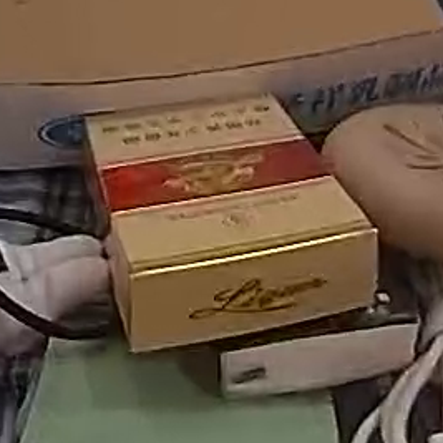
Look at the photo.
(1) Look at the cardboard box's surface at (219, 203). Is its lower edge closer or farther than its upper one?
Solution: closer
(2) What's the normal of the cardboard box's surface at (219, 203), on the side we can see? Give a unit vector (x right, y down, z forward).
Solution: x=-0.03, y=-0.84, z=-0.54
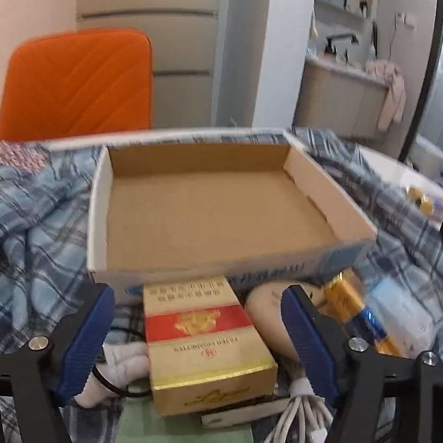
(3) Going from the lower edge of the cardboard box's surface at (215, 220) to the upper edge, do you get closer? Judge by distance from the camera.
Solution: no
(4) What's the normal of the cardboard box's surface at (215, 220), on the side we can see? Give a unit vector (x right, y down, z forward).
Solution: x=0.14, y=-0.75, z=-0.65
